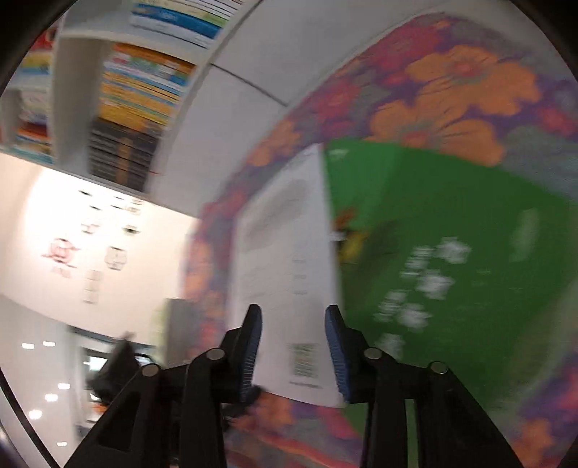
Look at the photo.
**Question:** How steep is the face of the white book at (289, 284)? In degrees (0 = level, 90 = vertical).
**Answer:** 1 degree

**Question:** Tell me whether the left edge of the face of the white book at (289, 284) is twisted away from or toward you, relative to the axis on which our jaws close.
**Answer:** Away

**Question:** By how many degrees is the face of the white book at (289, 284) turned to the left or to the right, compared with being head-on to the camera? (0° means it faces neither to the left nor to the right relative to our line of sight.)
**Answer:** Left by 52 degrees

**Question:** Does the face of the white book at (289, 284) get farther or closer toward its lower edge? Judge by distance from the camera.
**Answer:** Closer

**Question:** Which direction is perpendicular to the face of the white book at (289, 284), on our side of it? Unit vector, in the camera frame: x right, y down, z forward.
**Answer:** (-0.77, -0.31, -0.55)

